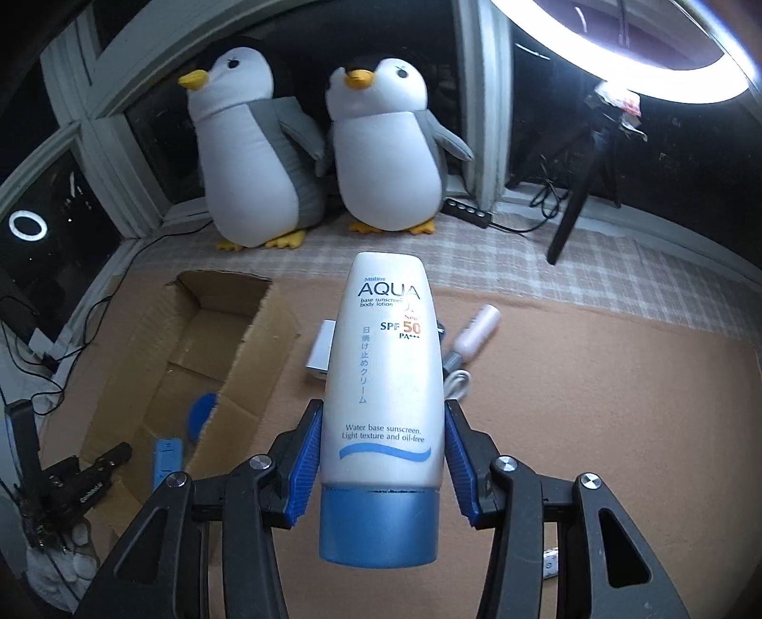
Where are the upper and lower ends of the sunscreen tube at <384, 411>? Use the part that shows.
<388, 252> and <379, 568>
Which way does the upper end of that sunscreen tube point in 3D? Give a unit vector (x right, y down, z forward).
[0.03, -0.84, 0.55]
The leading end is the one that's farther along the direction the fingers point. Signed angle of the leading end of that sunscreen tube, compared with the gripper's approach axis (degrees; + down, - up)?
-46
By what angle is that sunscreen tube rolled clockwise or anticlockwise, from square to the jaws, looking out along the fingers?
clockwise by 2°
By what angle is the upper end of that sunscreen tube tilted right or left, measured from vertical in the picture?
right by 1°
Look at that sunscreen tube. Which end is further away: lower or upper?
the upper end
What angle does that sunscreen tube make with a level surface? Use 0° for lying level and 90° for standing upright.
5°
